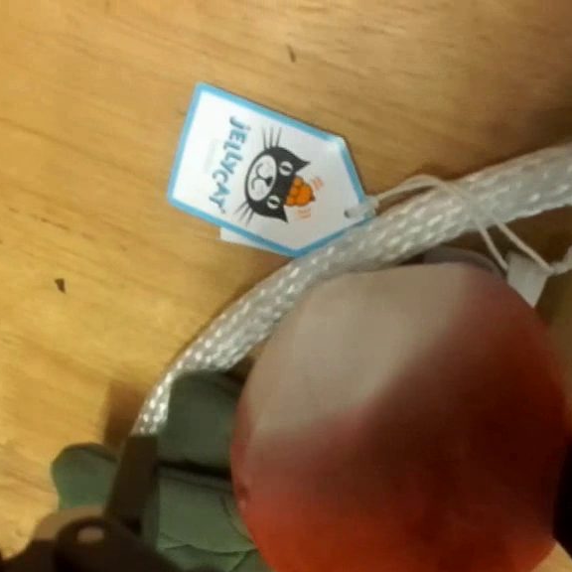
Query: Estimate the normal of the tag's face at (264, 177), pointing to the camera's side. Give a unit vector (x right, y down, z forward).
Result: x=-0.21, y=0.39, z=-0.90
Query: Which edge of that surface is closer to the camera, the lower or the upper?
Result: Upper.
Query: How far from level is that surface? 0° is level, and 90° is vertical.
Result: 1 degree.
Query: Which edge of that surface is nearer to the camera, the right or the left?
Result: Right.
